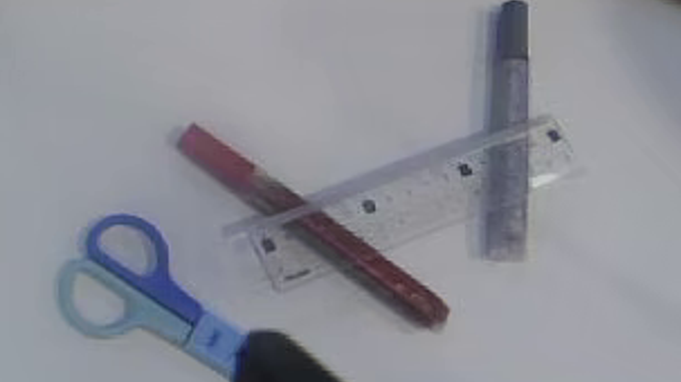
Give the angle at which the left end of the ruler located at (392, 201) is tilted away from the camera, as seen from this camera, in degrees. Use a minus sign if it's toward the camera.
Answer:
-34
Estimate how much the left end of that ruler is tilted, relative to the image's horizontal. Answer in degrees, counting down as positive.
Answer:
22
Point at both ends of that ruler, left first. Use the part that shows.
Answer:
(236, 265) and (563, 130)
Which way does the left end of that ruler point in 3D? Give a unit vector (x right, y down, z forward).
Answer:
x=-0.78, y=0.34, z=-0.52
